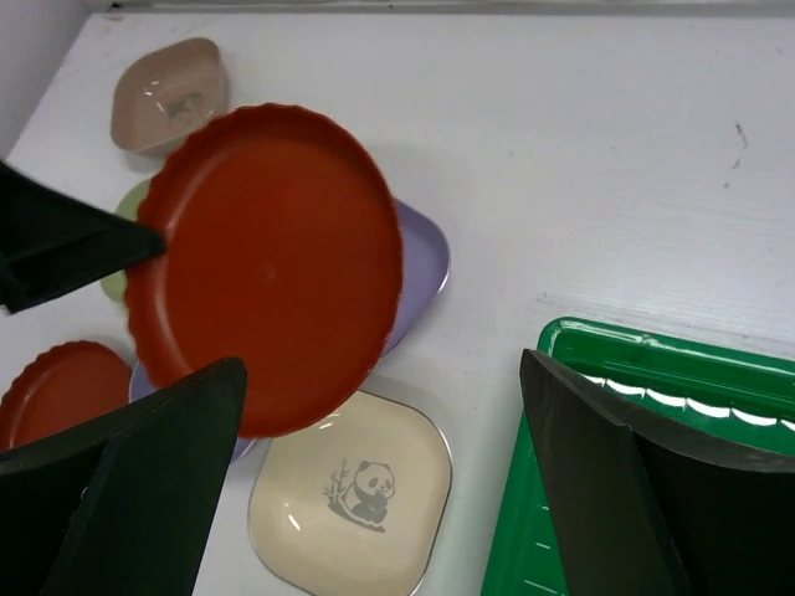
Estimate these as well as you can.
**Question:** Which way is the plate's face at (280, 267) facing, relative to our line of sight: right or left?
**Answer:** Left.

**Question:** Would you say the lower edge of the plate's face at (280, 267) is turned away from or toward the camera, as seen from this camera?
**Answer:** Toward.

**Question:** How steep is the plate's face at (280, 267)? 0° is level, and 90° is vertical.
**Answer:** 17 degrees.

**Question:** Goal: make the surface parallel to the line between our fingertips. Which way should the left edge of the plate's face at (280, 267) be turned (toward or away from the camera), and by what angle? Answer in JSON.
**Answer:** {"turn": "toward", "degrees": 27}

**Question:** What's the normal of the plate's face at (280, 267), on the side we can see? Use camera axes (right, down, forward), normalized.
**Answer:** [-0.47, -0.12, -0.88]

